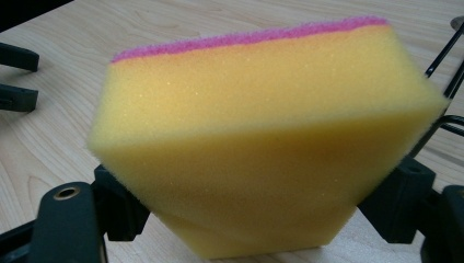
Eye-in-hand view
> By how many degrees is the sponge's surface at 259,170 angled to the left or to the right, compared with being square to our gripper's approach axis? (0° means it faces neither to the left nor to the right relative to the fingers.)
4 degrees right
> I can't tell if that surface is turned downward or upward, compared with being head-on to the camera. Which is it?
down
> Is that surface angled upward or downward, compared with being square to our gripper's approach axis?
down
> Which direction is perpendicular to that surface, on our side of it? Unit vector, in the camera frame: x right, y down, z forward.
[0.07, 0.77, -0.63]
